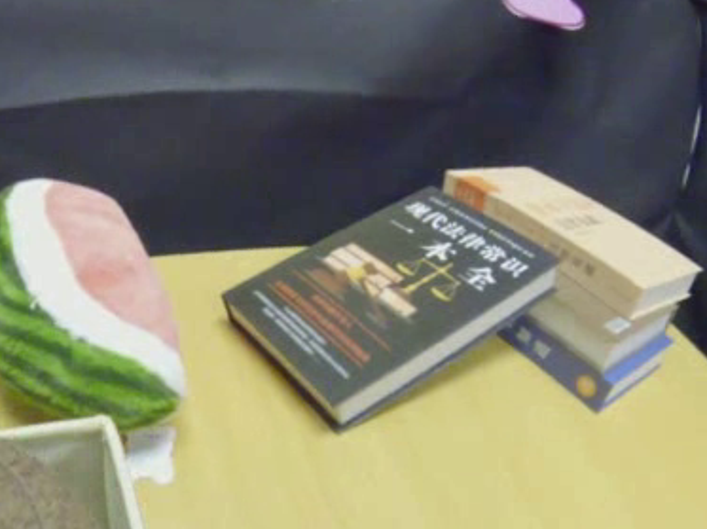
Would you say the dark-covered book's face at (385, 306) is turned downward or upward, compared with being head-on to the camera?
upward
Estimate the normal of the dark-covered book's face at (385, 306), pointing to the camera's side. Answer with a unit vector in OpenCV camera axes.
(-0.10, -0.73, -0.67)
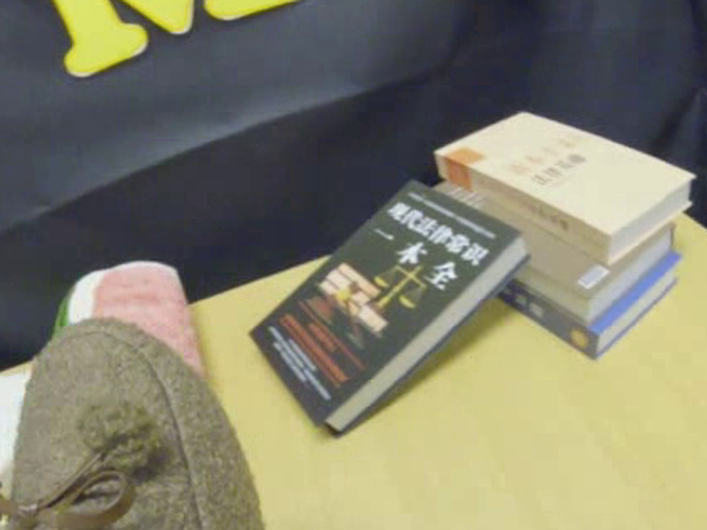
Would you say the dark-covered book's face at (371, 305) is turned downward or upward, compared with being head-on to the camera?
upward
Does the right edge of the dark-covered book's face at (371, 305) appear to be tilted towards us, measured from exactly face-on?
yes
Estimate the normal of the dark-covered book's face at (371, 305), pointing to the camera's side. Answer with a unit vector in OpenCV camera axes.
(-0.49, -0.56, -0.67)
